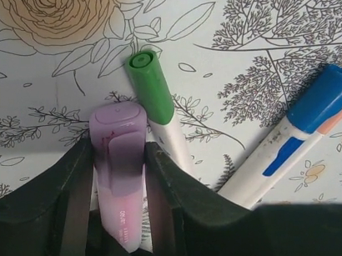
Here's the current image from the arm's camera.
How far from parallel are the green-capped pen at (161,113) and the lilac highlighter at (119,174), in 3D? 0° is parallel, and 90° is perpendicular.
19 deg

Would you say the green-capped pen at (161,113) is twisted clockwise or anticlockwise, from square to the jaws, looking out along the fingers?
anticlockwise

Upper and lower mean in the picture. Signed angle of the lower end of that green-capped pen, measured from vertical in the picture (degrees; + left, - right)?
-22

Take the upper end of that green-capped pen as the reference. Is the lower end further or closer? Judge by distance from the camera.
further

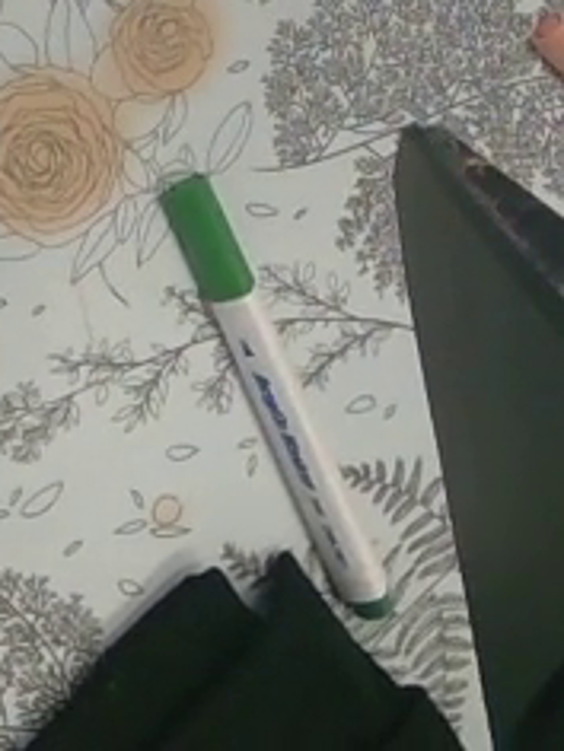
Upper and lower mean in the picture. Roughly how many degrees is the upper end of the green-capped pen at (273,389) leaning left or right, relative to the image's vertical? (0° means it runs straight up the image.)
24 deg left

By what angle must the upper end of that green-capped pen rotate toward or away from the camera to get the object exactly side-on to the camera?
turn it 24 deg away from the camera

